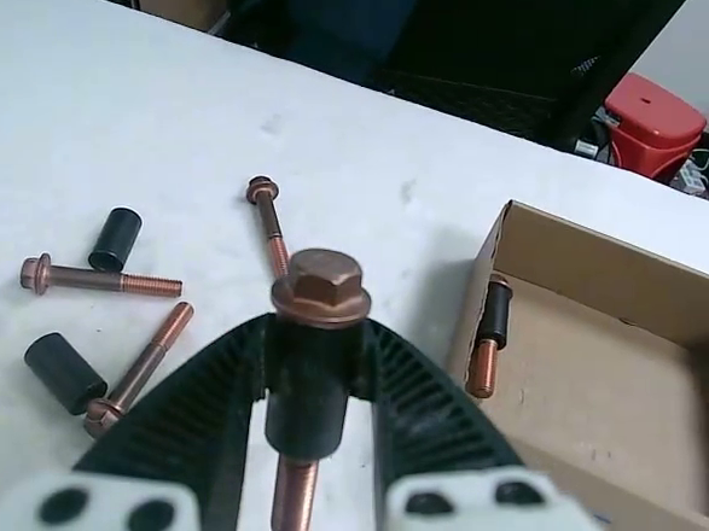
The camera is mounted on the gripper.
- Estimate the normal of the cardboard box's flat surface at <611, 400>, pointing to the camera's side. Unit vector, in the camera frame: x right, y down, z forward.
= [0.21, -0.65, -0.73]
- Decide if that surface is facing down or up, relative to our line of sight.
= up
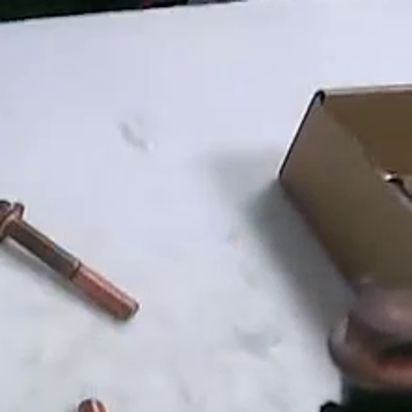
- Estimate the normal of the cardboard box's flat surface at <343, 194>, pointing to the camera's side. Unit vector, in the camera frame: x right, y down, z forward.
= [-0.90, 0.04, -0.43]
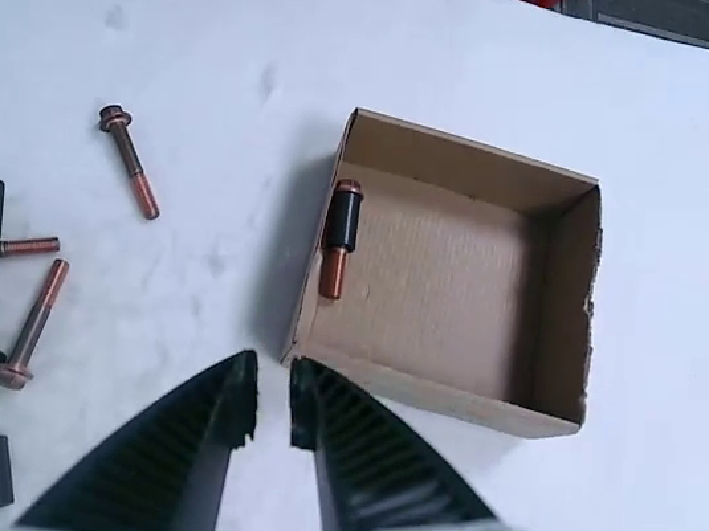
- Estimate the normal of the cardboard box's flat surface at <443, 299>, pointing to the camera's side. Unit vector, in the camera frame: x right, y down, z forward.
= [0.22, -0.32, -0.92]
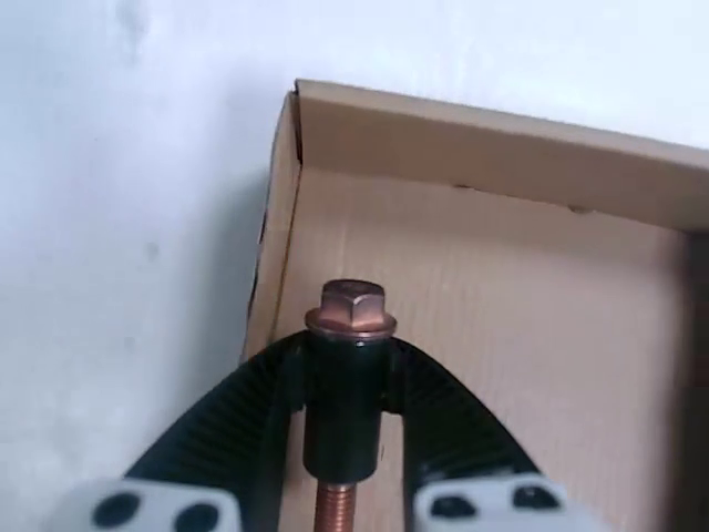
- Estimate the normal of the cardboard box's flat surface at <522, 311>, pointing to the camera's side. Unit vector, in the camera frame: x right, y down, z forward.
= [0.06, -0.07, -1.00]
